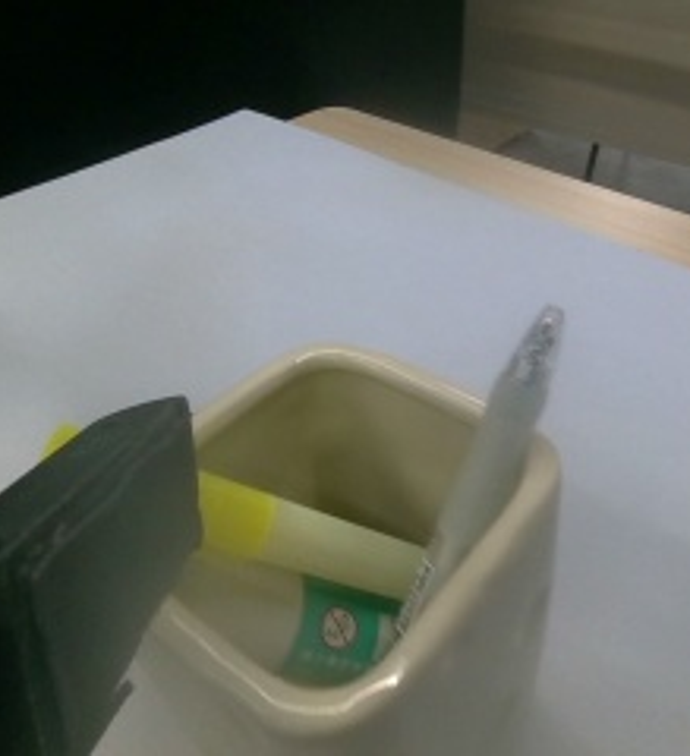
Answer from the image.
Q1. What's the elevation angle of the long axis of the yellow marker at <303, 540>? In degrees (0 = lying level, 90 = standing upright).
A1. 46 degrees

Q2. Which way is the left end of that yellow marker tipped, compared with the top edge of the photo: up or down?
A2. up

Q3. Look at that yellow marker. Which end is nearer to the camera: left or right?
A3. the left end

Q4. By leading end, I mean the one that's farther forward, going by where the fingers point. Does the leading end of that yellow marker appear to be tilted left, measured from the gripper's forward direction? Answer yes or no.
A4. no

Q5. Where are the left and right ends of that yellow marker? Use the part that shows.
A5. <186, 504> and <415, 576>

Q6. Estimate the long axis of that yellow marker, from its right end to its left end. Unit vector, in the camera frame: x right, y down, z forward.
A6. x=-0.76, y=-0.40, z=-0.51

